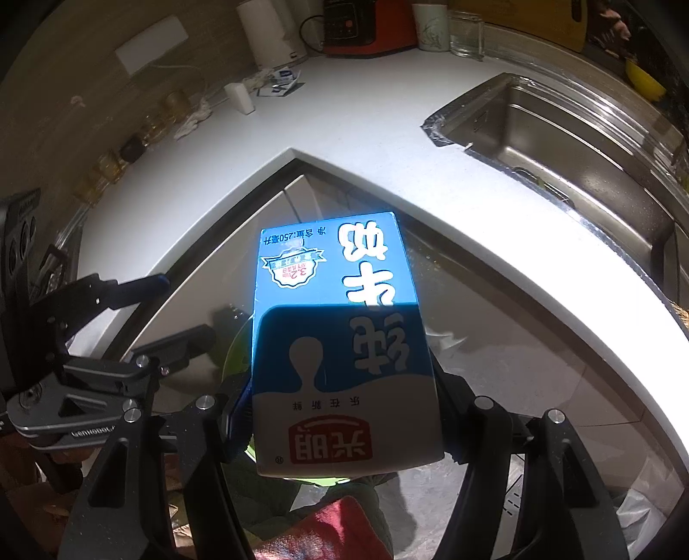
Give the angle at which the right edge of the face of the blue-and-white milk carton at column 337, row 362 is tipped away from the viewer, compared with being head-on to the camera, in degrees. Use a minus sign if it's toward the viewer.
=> -6
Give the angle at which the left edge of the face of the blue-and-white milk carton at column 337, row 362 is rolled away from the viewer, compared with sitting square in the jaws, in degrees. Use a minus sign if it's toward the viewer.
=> 5
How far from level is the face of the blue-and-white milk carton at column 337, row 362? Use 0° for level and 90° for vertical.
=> 7°
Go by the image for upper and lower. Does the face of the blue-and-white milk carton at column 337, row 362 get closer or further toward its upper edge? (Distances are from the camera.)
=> further
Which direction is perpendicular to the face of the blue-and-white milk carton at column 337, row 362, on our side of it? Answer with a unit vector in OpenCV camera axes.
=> x=-0.08, y=-0.51, z=-0.86
